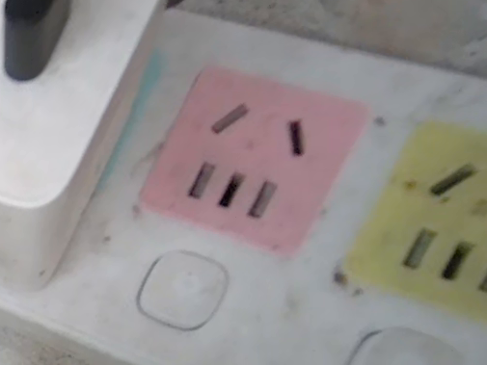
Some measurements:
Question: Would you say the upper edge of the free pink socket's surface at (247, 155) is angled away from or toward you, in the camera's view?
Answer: away

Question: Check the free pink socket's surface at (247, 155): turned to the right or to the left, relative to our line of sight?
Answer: right

